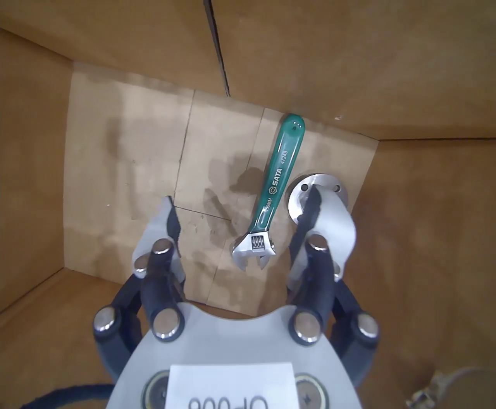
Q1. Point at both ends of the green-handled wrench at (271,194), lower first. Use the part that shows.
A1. (246,271) and (296,114)

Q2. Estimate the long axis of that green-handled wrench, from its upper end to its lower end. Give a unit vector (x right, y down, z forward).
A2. x=-0.27, y=0.92, z=0.29

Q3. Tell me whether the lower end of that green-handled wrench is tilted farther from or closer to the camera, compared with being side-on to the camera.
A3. Farther

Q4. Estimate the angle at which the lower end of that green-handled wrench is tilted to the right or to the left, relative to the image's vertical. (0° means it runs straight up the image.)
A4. 18° left

